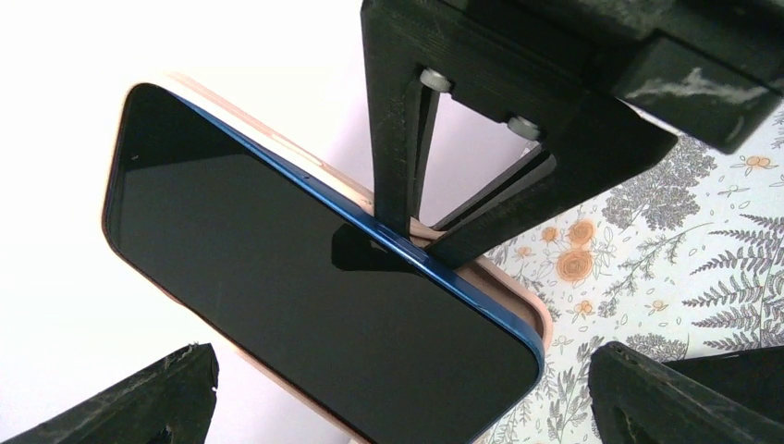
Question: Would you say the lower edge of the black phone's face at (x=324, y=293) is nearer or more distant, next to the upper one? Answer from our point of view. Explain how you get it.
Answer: Normal (right, down, forward): (-0.30, 0.34, -0.89)
Result: More distant.

